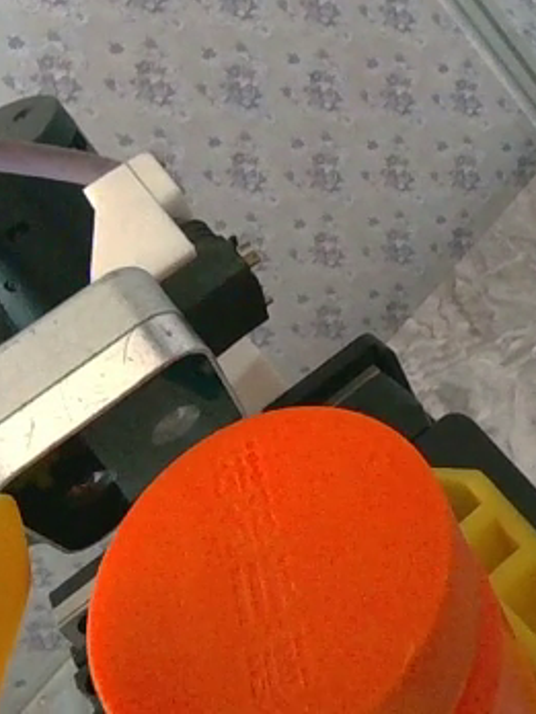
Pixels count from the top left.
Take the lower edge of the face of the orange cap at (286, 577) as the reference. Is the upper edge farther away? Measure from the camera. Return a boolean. true
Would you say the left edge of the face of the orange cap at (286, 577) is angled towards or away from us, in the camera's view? away
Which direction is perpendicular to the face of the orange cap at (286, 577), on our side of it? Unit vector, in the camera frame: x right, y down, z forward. (-0.33, -0.60, -0.73)
